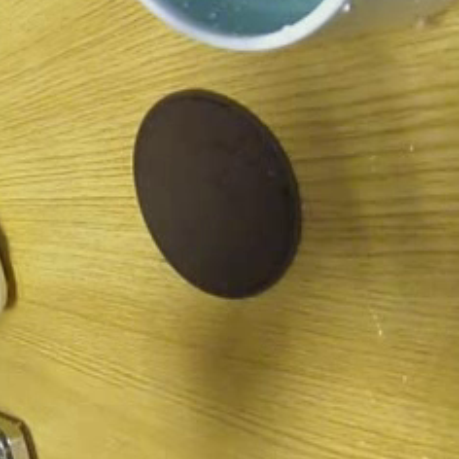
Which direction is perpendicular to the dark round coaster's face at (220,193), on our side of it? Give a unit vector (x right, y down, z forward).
(-0.59, 0.25, -0.77)
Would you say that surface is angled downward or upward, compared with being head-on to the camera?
Down.
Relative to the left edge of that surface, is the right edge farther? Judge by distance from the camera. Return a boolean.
False
